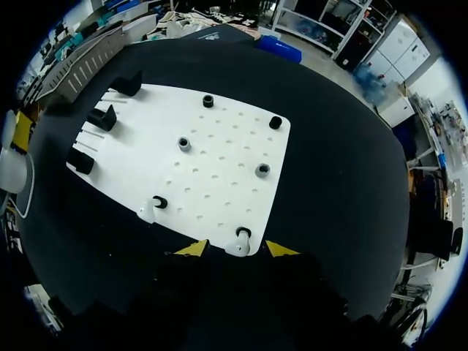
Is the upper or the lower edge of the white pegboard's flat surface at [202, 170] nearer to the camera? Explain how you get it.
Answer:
Normal (right, down, forward): (0.09, -0.27, -0.96)
Result: the lower edge
